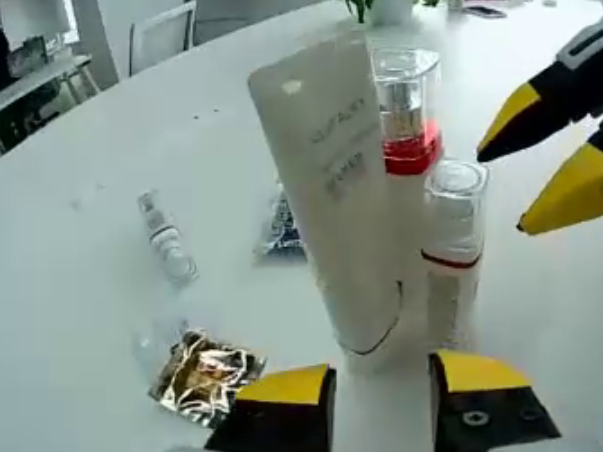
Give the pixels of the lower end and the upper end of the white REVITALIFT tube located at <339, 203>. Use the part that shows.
<382, 357> and <300, 47>
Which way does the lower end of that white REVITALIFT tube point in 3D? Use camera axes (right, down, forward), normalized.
[0.27, 0.75, 0.61]
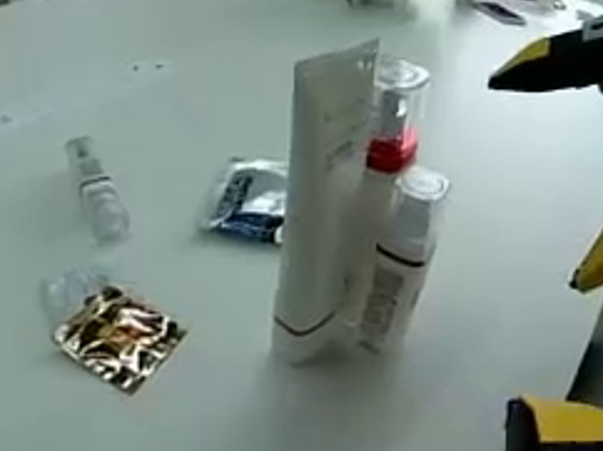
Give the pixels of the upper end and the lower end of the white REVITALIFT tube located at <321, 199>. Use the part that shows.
<335, 36> and <298, 361>
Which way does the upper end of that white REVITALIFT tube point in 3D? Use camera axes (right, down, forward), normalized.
[0.08, -0.81, -0.58]
